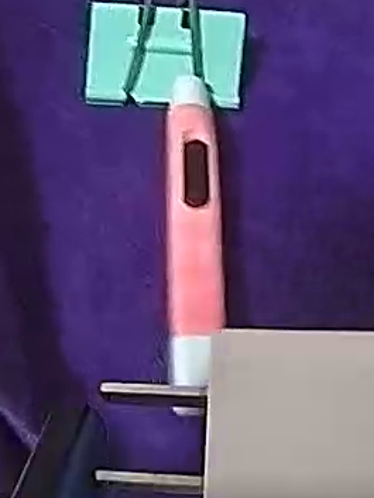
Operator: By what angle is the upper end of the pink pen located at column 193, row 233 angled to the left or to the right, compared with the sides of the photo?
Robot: 1° to the left
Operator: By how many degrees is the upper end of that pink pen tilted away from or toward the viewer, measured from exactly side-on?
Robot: 32° away from the viewer
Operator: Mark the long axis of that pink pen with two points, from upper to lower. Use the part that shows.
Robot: column 192, row 76 and column 195, row 390
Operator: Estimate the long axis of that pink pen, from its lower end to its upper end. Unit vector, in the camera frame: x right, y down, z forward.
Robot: (-0.01, -0.87, 0.50)
